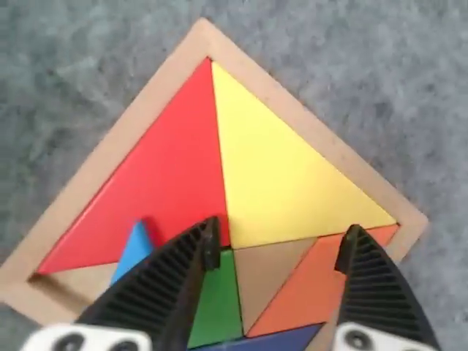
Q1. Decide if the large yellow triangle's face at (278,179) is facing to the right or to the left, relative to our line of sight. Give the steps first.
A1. Normal (right, down, forward): (0.10, 0.08, -0.99)
Result: To the right

